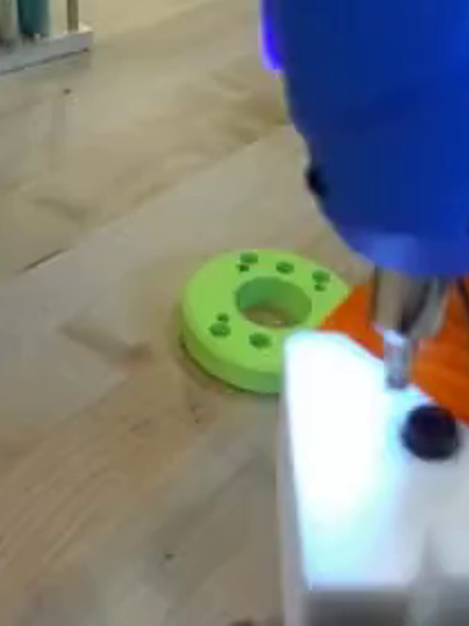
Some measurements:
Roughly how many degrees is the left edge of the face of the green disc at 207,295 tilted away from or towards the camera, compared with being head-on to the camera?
6° towards
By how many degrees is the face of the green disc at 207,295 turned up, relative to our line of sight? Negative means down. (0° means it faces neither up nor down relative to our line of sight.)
48
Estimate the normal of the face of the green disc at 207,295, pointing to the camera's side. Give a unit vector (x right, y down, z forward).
x=0.09, y=-0.72, z=-0.68
